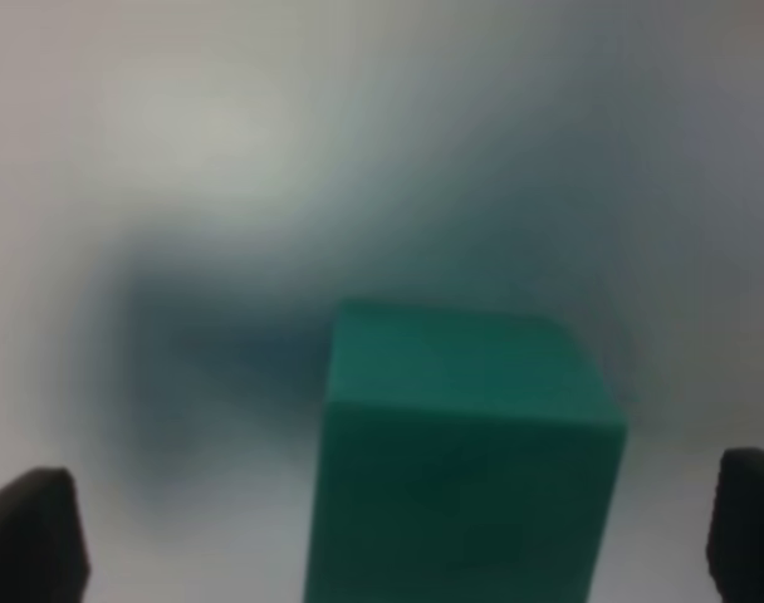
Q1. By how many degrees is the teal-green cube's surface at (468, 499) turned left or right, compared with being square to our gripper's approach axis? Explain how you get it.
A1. Normal (right, down, forward): x=0.01, y=0.30, z=-0.95
Fingers: x=-0.03, y=-0.38, z=0.93
Result: left by 1 deg

